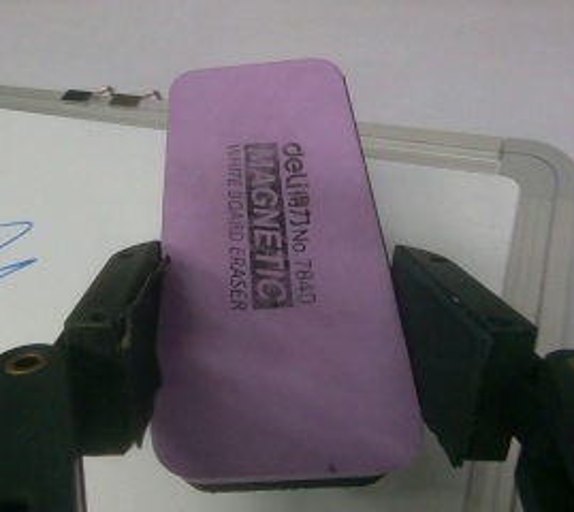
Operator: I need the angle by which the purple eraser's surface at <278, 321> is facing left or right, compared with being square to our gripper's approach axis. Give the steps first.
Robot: Normal (right, down, forward): x=0.02, y=-0.38, z=-0.93
Fingers: x=-0.12, y=-0.31, z=0.94
Result: Left by 7 deg.
